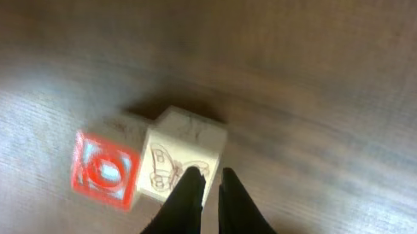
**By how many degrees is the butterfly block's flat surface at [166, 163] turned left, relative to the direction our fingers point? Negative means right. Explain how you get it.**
Normal (right, down, forward): [-0.08, 0.24, -0.97]
Fingers: [0.01, -0.53, 0.85]
Result: 4

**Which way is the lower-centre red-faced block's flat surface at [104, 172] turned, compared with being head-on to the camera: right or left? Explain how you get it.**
Normal (right, down, forward): [-0.20, 0.27, -0.94]
Result: left

